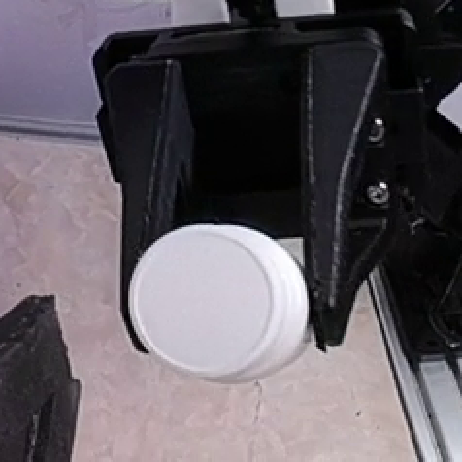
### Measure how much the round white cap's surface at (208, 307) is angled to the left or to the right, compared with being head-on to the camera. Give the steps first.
Normal (right, down, forward): x=-0.26, y=-0.08, z=-0.96
Result: 17° to the left

